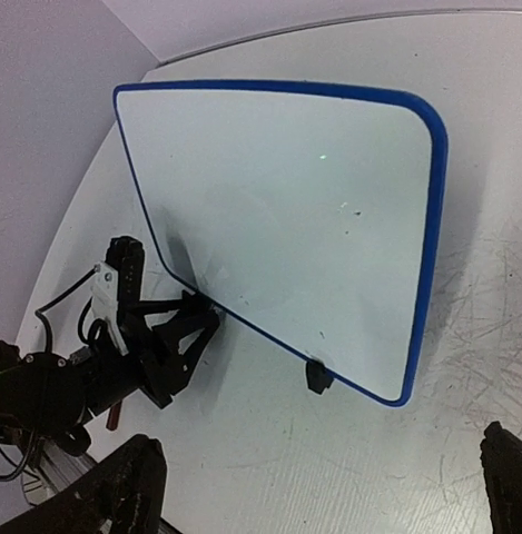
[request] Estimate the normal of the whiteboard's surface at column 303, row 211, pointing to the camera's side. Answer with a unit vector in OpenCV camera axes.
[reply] (-0.68, 0.53, -0.50)
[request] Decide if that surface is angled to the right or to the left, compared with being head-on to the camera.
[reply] Left.
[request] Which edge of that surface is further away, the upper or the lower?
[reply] Lower.
